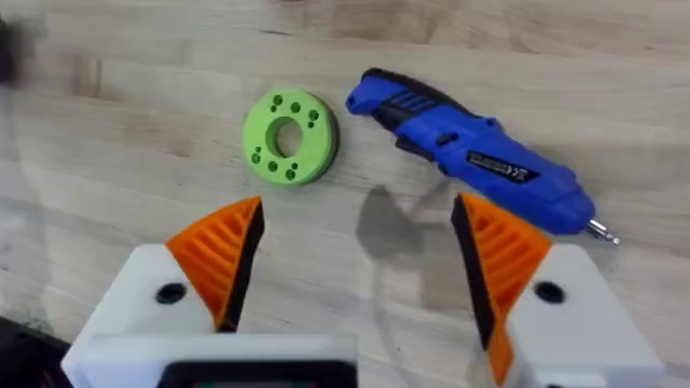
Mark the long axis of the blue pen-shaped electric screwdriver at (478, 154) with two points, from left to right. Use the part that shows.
(360, 77) and (616, 245)
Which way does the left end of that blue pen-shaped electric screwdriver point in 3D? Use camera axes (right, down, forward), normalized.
(-0.77, -0.59, 0.25)
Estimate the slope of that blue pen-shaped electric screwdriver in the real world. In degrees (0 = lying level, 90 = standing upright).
1 degree
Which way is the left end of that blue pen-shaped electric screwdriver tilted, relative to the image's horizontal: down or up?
up
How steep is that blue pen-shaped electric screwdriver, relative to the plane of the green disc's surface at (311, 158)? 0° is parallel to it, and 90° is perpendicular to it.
1 degree
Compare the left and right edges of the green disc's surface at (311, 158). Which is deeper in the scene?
the left edge
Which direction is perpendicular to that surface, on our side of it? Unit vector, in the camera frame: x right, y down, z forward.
(-0.30, 0.02, -0.95)
